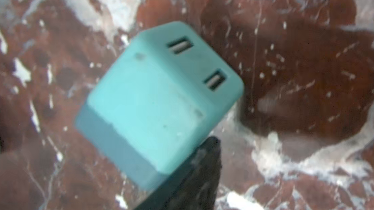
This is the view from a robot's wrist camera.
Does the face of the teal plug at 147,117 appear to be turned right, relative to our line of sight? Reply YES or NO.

NO

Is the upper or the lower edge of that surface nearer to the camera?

upper

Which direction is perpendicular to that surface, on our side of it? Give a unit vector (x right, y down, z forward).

[-0.54, 0.38, -0.75]

